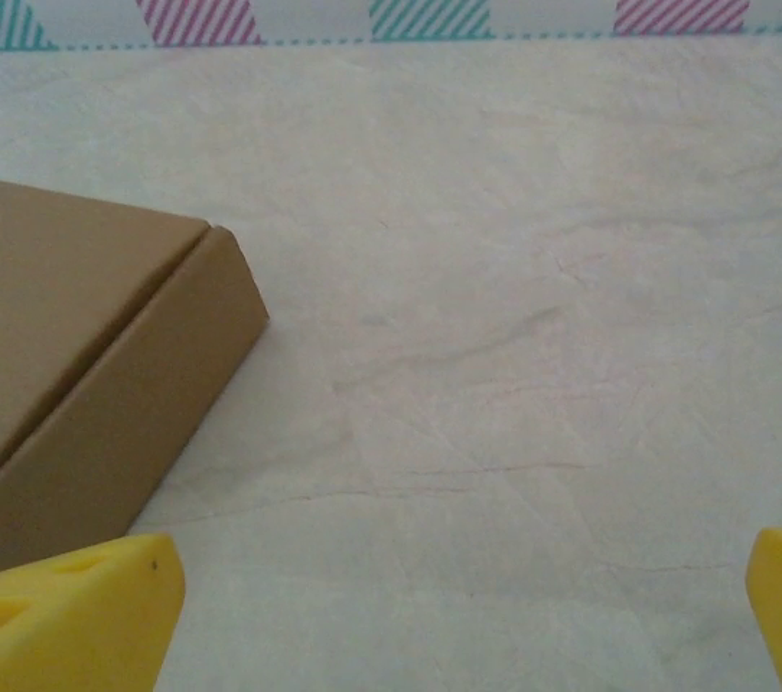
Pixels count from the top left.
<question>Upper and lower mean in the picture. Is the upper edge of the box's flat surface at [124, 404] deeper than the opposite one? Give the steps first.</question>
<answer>Normal (right, down, forward): [0.92, 0.19, -0.35]
Result: no</answer>
